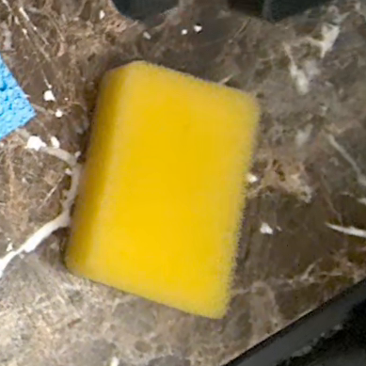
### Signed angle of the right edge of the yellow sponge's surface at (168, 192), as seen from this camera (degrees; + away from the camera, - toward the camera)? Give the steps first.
Normal (right, down, forward): (0.51, -0.02, -0.86)
Result: 30

